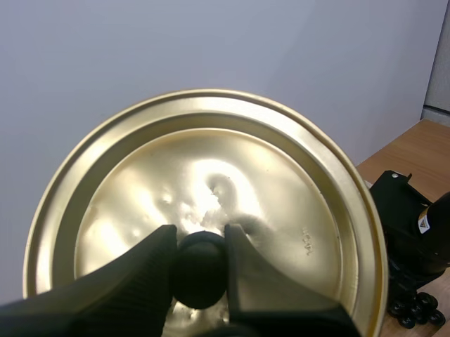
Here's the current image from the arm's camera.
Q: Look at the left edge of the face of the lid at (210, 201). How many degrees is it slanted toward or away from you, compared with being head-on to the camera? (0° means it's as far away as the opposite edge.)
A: 6 degrees away from me.
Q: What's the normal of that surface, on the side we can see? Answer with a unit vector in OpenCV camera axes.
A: (-0.05, -0.14, -0.99)
